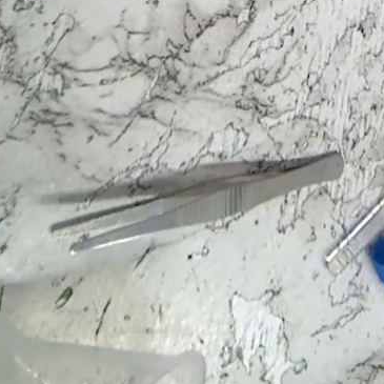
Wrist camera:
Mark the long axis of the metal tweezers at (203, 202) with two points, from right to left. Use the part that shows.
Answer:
(343, 163) and (52, 245)
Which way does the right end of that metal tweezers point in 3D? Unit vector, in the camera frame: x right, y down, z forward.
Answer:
[0.84, -0.17, 0.51]
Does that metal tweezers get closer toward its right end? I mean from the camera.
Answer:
no
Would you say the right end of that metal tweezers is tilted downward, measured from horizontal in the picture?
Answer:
no
